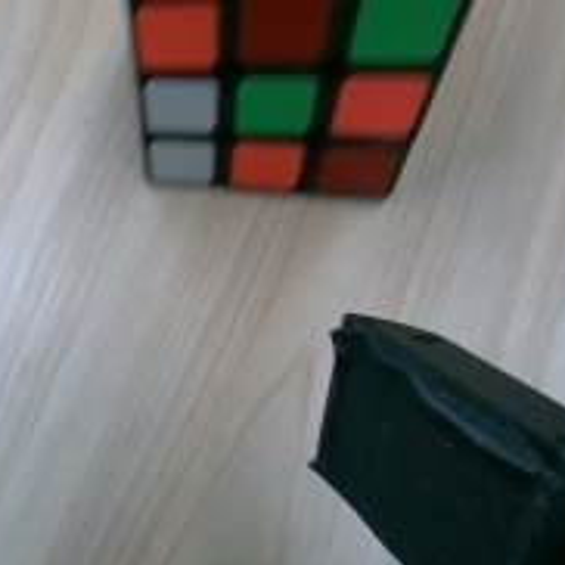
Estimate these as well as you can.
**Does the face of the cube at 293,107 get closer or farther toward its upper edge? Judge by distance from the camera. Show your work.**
Normal (right, down, forward): [-0.11, 0.83, -0.54]
Result: closer

